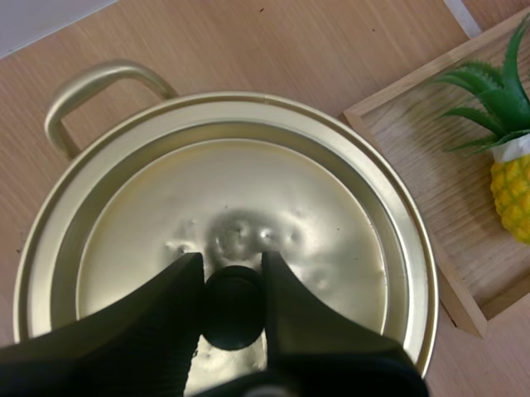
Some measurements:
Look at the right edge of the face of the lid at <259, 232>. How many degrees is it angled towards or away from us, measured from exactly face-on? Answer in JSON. {"direction": "away", "degrees": 1}
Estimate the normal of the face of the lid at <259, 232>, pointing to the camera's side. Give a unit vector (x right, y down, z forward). x=0.03, y=-0.06, z=-1.00
